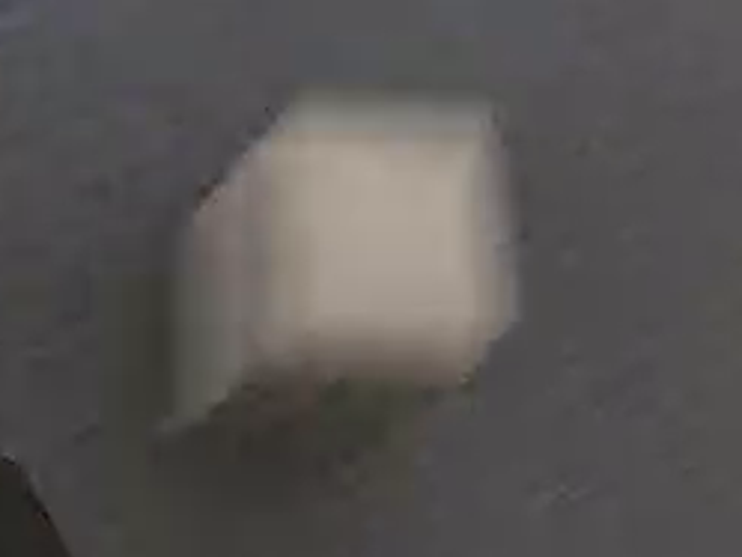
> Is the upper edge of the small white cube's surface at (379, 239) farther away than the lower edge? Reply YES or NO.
YES
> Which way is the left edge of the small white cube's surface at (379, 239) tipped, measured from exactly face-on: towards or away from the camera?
towards
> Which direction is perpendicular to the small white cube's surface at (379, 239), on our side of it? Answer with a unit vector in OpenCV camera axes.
(0.41, -0.32, -0.85)
